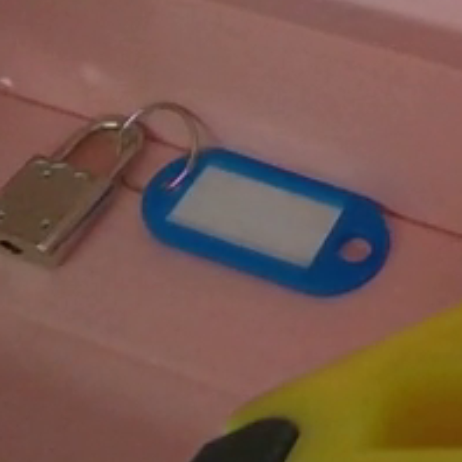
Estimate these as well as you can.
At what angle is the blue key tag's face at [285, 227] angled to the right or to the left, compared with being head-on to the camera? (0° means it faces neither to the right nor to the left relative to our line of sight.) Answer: 19° left
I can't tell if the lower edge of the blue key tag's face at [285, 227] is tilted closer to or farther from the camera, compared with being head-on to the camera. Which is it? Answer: Closer
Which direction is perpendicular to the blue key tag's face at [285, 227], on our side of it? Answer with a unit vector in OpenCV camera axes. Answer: x=-0.36, y=-0.23, z=-0.90
